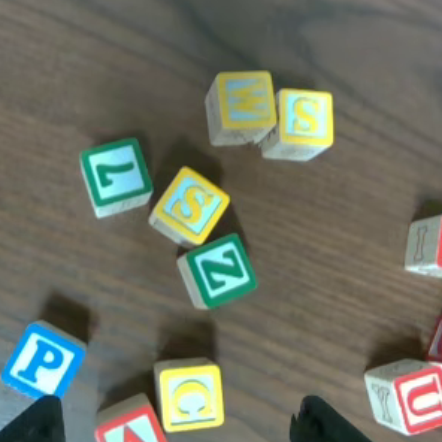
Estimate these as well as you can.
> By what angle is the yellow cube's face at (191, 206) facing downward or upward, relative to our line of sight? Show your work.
Normal (right, down, forward): [0.22, -0.14, -0.97]
Result: 10 degrees upward
